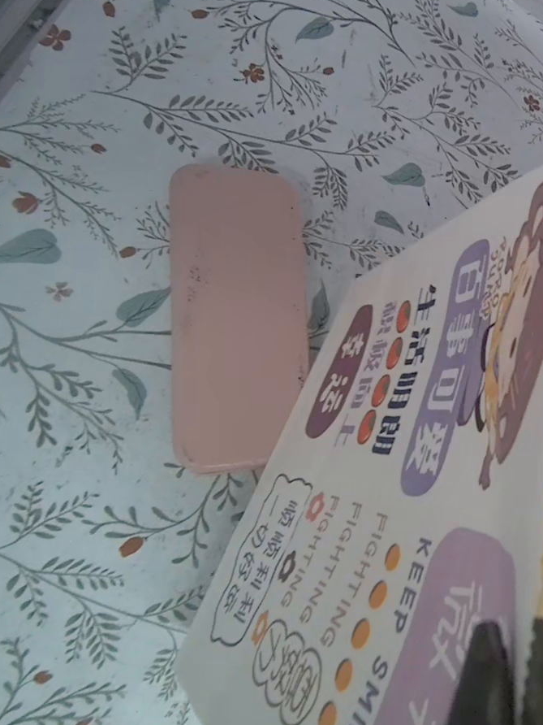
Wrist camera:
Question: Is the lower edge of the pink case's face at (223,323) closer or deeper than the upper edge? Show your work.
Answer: Normal (right, down, forward): (0.04, -0.18, -0.98)
Result: closer

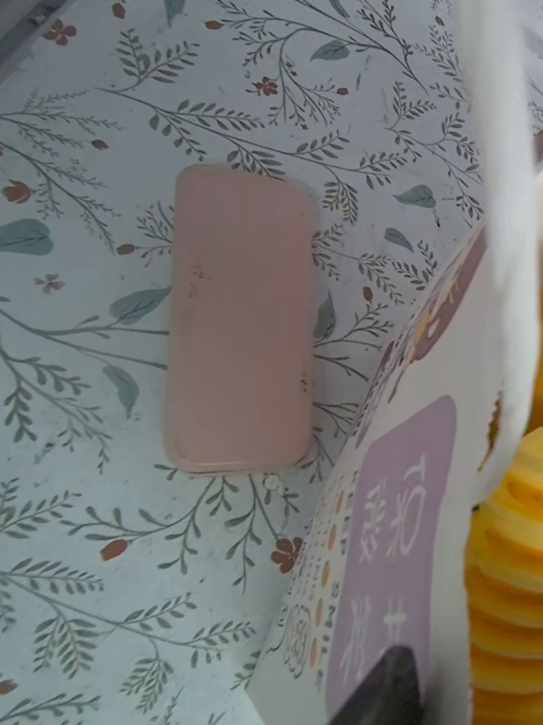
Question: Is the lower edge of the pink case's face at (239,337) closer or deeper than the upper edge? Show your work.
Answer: Normal (right, down, forward): (0.08, -0.26, -0.96)
Result: closer

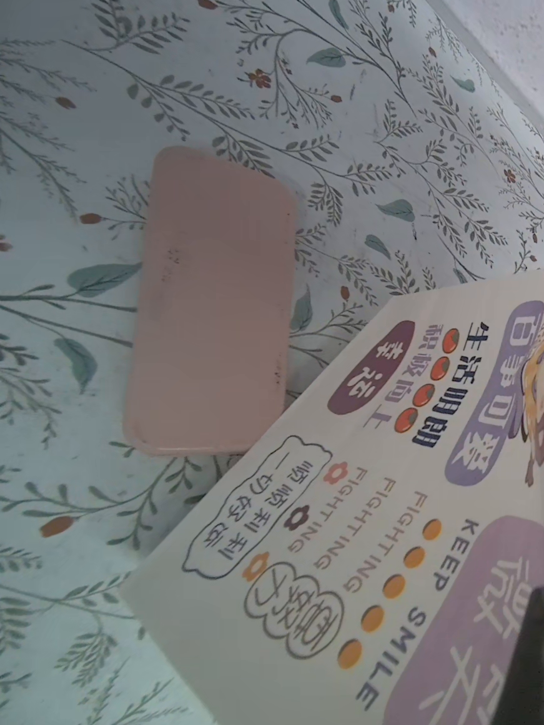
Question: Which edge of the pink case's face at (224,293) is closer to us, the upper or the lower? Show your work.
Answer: Normal (right, down, forward): (0.16, -0.15, -0.98)
Result: lower

